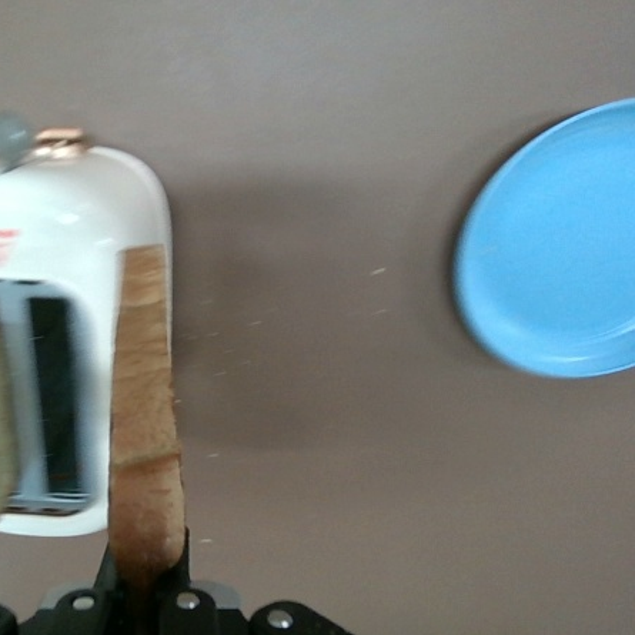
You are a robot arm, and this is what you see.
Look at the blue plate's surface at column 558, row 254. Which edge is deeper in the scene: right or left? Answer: Right.
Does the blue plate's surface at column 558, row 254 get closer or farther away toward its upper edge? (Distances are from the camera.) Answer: Closer.
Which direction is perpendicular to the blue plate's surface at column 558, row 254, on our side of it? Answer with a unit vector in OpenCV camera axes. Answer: [0.17, 0.33, -0.93]
